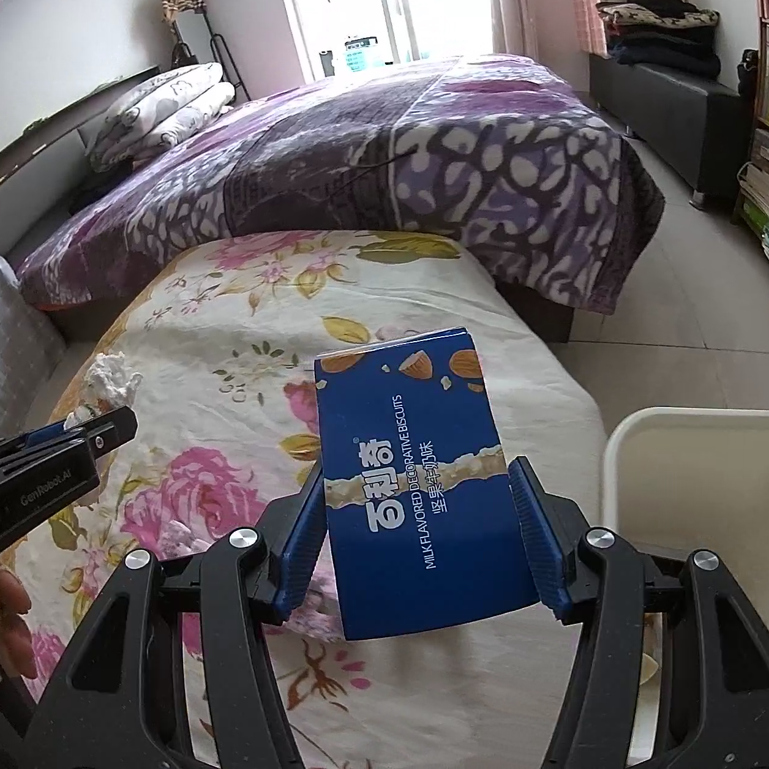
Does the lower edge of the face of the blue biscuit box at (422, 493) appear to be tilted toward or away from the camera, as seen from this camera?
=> toward
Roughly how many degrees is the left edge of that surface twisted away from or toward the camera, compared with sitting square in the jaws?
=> 2 deg away
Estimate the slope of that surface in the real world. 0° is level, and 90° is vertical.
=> 10 deg
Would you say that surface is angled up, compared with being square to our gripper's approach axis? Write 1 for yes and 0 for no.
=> 1
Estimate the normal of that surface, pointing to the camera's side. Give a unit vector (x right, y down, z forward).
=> x=-0.13, y=-0.48, z=-0.87
